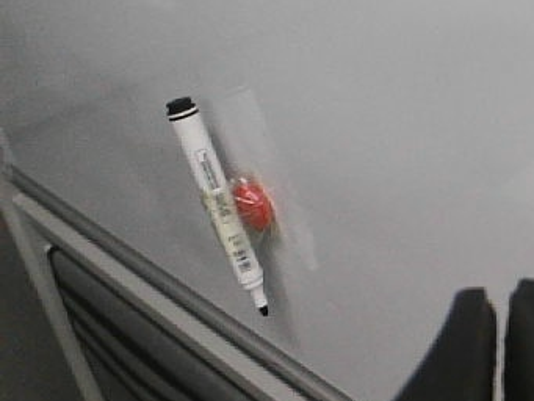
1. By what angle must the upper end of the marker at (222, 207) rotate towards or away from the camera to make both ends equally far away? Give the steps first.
Ends: upper (178, 98); lower (264, 315)
Axis, lower to upper (right, down, forward): (-0.32, -0.88, -0.35)
Result: Turn it away from the camera by 20 deg.
